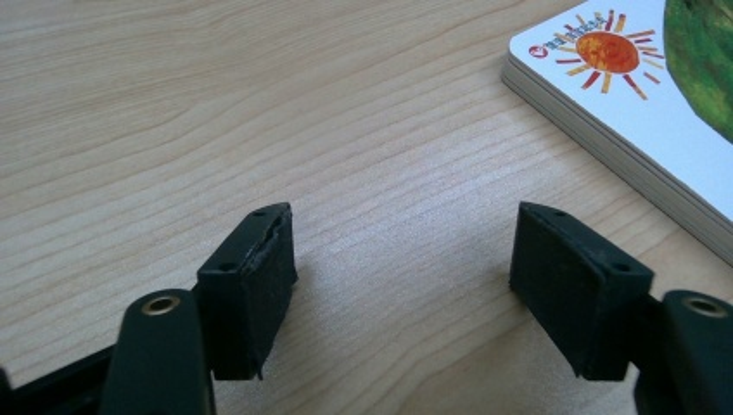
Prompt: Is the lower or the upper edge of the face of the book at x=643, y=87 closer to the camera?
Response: the lower edge

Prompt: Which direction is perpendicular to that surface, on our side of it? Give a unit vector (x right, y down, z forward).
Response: [-0.01, -0.49, -0.87]

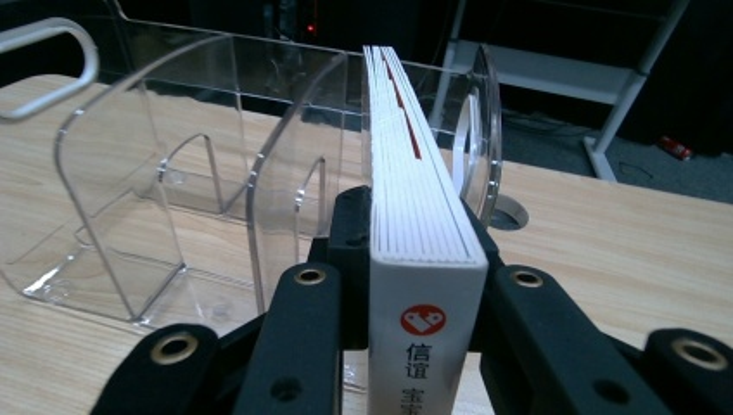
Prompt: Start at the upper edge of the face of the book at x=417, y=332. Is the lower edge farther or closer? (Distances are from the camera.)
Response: farther

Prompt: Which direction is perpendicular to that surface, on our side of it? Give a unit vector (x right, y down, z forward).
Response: [0.02, 0.47, -0.88]

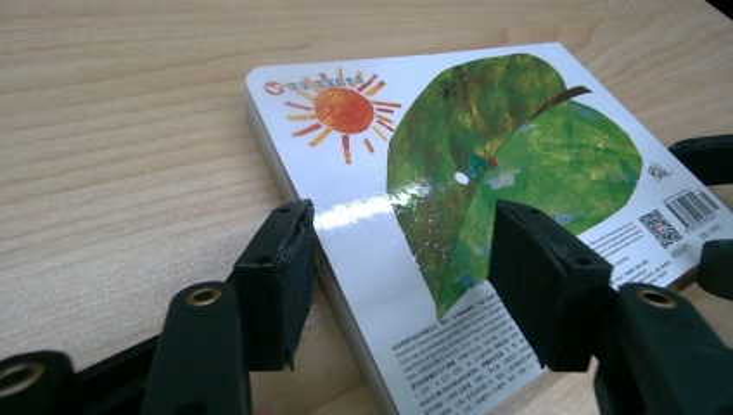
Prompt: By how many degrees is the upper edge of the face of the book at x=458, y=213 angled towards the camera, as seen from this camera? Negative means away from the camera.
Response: -32

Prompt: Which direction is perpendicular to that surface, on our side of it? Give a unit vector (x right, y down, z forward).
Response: [0.23, -0.49, -0.84]

